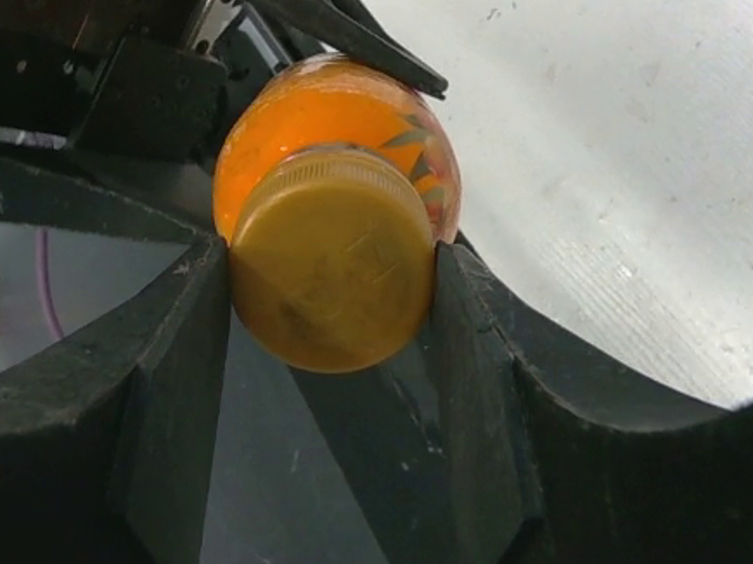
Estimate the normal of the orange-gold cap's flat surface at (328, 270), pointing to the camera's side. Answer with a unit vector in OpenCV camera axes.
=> (0.06, 0.40, -0.91)
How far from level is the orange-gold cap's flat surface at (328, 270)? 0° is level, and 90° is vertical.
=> 49 deg.
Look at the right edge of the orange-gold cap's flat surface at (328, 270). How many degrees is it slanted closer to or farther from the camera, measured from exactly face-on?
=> 0 deg.
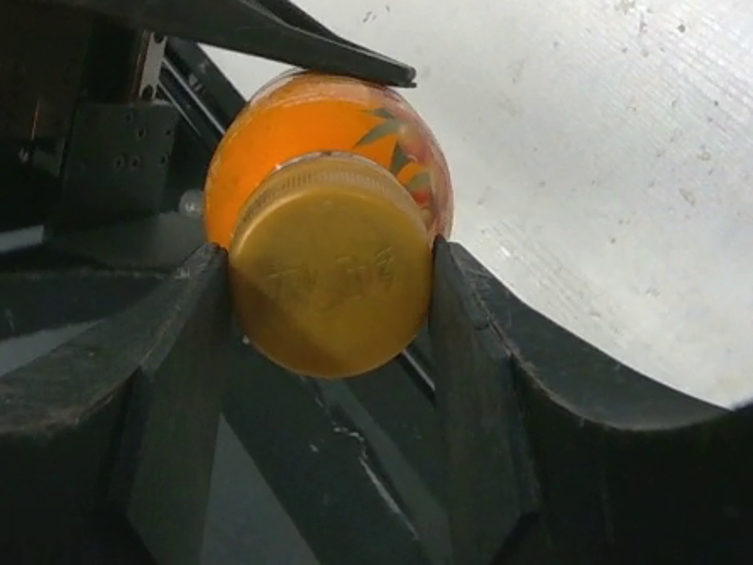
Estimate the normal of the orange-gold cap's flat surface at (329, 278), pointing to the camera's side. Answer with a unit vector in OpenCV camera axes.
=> (0.06, 0.30, -0.95)
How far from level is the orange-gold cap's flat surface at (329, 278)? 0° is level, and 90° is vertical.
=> 35 deg.
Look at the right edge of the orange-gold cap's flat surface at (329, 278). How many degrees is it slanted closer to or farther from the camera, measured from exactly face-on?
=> 0 deg.
